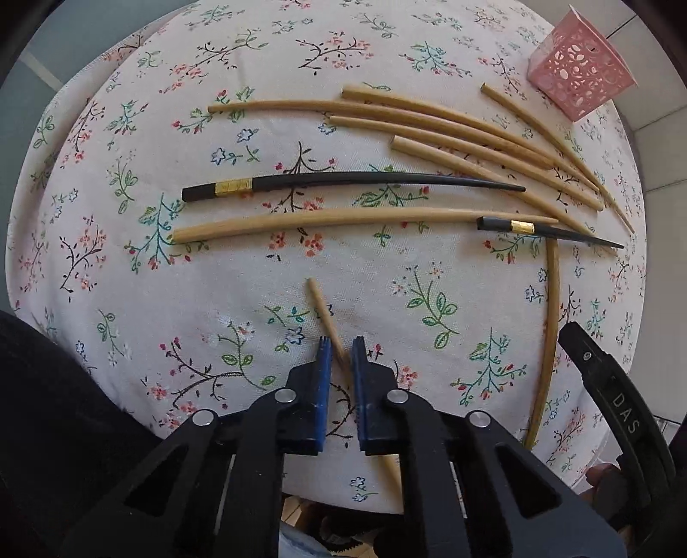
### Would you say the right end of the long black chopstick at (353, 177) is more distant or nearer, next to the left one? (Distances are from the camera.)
More distant

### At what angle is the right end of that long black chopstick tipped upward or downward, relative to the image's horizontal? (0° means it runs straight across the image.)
Upward by 1°

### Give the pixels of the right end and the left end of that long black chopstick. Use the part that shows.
(525, 190) and (181, 196)

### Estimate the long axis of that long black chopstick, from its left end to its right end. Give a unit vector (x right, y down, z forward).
(0.99, -0.07, 0.09)

